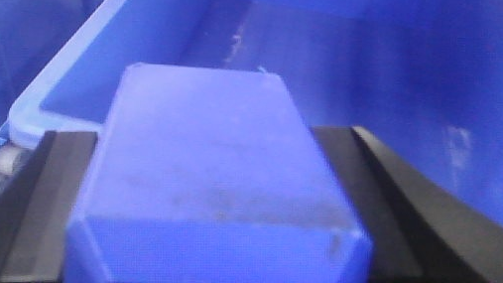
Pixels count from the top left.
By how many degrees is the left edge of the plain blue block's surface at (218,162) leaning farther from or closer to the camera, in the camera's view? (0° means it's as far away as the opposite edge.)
Closer by 8°.

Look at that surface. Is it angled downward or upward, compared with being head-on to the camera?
Up.

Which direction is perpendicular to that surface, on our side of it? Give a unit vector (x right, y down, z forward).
x=0.10, y=-0.85, z=-0.52

